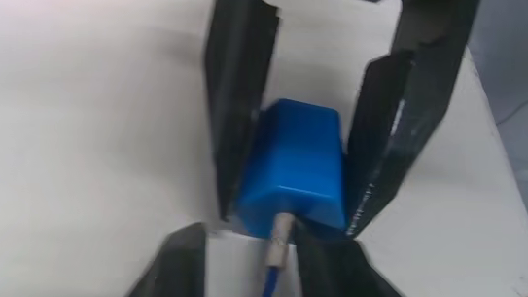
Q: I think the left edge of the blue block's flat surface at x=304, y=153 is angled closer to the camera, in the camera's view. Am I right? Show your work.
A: Normal (right, down, forward): [0.22, -0.57, -0.79]
Result: Yes.
